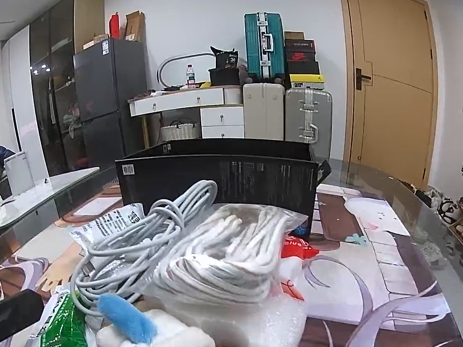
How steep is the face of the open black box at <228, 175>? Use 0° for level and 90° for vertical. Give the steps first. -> Normal (right, down, forward): (-0.25, 0.23, -0.94)
Up: (-0.02, -0.97, -0.26)
Result: 89 degrees
